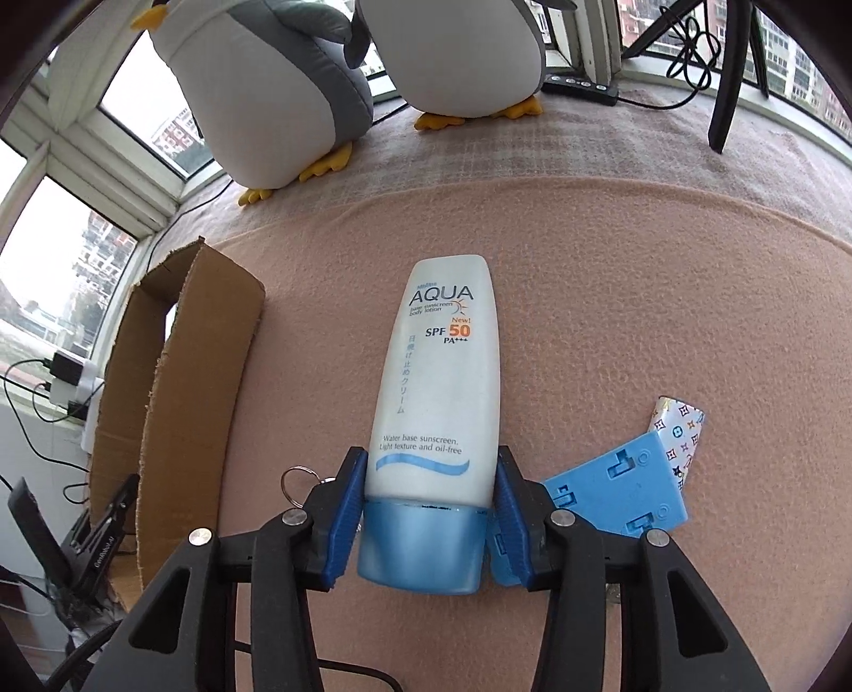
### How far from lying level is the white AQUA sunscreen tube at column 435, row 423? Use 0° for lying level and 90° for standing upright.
9 degrees

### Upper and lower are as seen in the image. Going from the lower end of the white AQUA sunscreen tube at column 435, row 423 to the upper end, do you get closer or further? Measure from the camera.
Further

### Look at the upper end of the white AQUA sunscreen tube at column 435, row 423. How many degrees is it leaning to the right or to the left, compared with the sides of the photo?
7 degrees right

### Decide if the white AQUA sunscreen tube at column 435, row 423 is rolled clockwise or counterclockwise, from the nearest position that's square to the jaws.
CW

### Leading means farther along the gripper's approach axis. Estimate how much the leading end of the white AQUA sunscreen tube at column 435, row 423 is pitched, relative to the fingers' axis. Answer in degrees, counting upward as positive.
49

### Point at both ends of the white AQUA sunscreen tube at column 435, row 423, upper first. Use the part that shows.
column 454, row 252 and column 414, row 591

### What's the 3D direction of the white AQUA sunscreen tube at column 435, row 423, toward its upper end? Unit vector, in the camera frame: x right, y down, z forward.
x=0.12, y=-0.86, z=0.50

